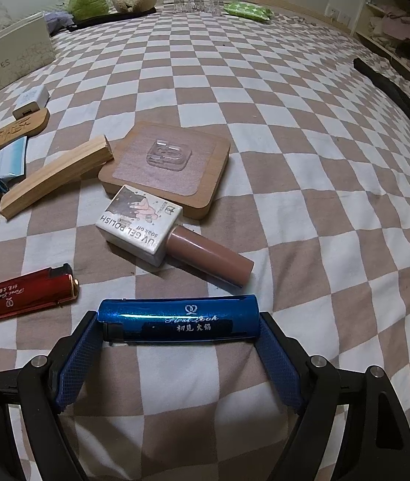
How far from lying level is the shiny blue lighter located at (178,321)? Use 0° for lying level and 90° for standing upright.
2 degrees

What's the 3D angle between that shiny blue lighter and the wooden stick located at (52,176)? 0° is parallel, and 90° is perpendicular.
21 degrees

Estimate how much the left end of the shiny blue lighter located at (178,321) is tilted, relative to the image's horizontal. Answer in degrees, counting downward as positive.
3

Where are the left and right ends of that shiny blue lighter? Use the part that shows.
(97,322) and (259,314)

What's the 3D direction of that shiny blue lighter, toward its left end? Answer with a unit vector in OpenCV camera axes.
x=-0.99, y=0.05, z=-0.11

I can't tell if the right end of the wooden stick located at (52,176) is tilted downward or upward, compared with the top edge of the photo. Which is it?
up

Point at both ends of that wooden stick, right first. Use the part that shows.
(108,144) and (0,213)

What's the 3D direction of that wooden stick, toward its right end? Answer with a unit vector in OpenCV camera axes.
x=0.91, y=-0.41, z=0.11

